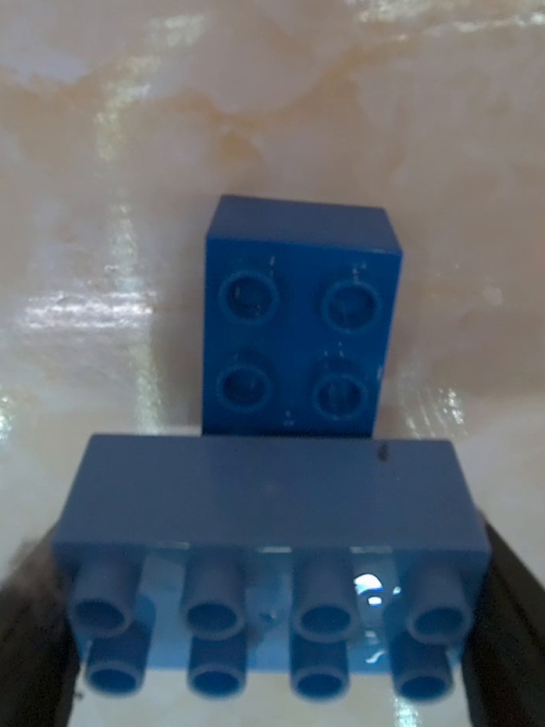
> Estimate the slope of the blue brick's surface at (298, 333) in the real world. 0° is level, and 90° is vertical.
3°
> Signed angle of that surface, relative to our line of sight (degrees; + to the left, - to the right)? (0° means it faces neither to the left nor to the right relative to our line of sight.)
-3
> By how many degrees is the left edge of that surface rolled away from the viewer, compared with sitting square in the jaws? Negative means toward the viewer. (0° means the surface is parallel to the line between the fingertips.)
0
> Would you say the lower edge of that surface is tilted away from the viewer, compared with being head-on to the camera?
yes
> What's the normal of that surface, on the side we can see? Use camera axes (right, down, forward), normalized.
(0.00, 0.52, -0.86)
